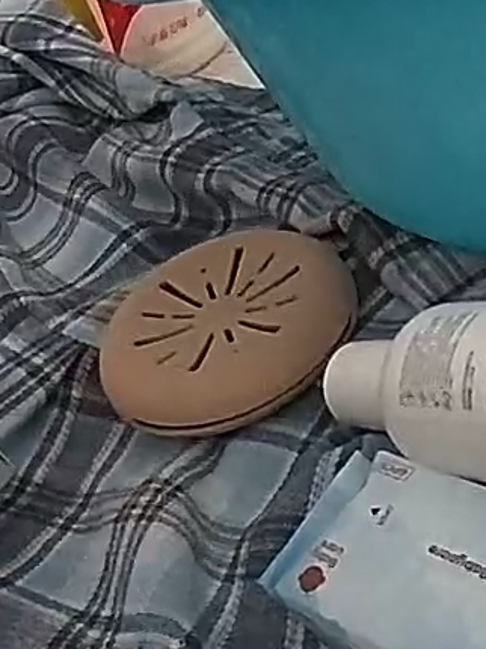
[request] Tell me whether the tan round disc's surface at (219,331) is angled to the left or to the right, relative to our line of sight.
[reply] Left.
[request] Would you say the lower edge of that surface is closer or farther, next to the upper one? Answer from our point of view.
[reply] Closer.
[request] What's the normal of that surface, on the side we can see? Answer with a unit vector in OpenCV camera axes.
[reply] x=-0.42, y=-0.70, z=-0.58
